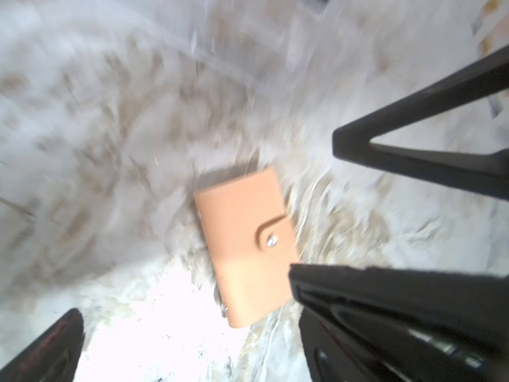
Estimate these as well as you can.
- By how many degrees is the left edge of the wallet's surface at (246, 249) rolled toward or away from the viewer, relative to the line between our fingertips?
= toward the viewer by 17 deg
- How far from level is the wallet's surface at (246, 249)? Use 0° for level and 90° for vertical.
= 2 deg
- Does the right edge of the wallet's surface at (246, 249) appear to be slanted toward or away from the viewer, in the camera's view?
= away from the viewer
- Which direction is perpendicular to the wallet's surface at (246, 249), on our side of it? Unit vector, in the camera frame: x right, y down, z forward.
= [0.54, -0.08, -0.84]
